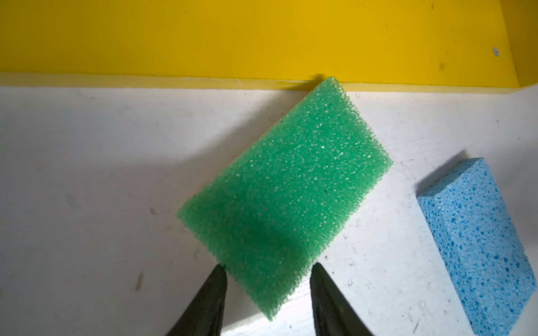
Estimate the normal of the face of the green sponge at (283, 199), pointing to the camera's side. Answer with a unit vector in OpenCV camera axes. (0.26, -0.12, -0.96)
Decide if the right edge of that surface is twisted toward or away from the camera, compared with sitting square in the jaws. away
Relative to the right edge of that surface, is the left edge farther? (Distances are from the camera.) no
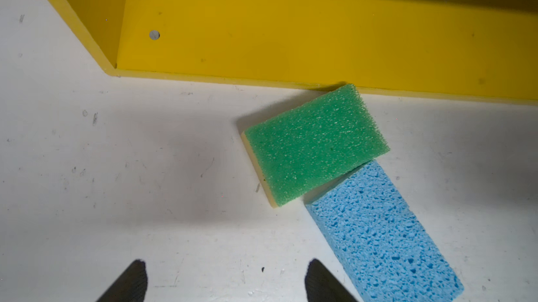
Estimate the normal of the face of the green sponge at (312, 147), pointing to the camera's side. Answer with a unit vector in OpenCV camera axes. (0.28, -0.18, -0.94)
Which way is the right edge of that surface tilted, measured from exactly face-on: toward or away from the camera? away
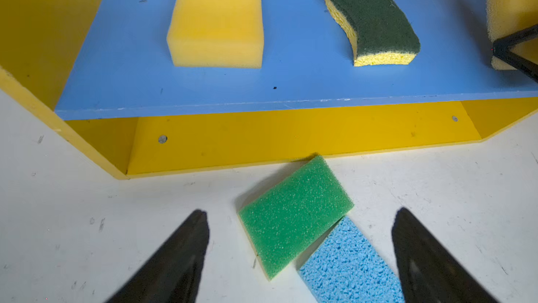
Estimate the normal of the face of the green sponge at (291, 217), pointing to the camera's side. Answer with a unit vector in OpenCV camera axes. (0.09, -0.34, -0.94)
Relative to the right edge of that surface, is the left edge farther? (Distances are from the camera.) no
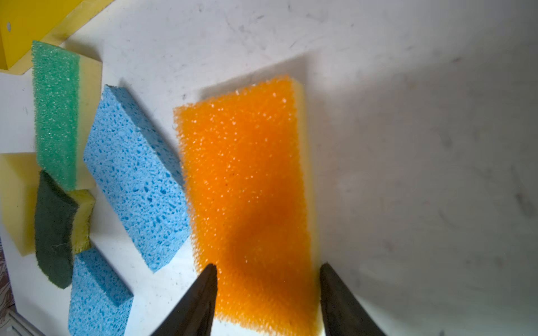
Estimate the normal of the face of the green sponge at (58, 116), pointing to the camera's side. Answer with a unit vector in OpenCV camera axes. (-0.36, 0.20, -0.91)
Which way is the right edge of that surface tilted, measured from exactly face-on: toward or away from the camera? toward
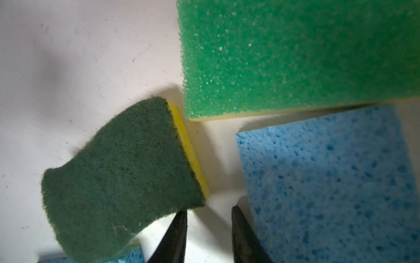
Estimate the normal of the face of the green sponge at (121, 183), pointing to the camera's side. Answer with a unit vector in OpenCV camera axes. (-0.22, -0.03, -0.98)
